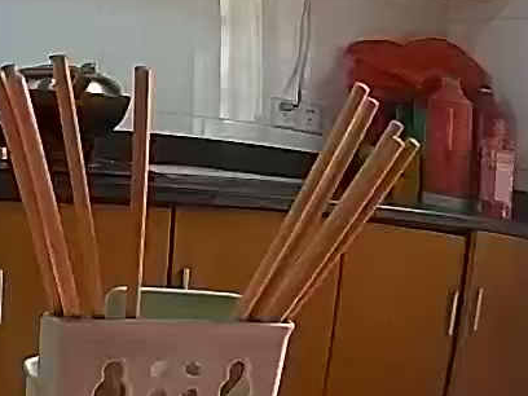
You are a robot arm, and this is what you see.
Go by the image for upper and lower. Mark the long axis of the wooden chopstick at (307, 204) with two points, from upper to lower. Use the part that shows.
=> (372, 90) and (238, 318)
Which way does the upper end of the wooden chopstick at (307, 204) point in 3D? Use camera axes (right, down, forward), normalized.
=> x=0.51, y=-0.85, z=-0.13
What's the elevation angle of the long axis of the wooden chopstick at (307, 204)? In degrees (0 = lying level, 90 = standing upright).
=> 65°
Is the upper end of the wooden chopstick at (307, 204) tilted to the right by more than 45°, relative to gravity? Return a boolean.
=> False
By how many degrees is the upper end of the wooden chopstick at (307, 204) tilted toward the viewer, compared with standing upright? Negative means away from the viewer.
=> 4
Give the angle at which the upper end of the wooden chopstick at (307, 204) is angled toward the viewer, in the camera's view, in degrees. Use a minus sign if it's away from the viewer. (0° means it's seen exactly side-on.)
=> 6
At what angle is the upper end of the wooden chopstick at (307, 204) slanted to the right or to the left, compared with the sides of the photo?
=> Right by 30°
